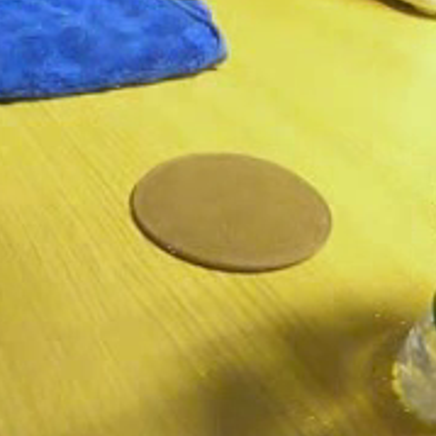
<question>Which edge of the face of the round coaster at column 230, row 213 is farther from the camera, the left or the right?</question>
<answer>right</answer>
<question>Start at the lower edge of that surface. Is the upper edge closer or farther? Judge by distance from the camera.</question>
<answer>farther</answer>
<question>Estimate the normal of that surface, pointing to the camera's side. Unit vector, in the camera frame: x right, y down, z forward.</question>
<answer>(0.22, -0.77, -0.60)</answer>
